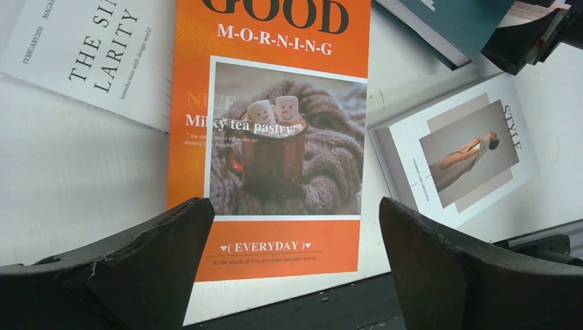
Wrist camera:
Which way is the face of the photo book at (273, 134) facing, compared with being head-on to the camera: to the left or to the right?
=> right
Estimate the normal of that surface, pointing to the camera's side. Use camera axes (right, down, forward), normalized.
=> x=0.29, y=0.02, z=-0.96
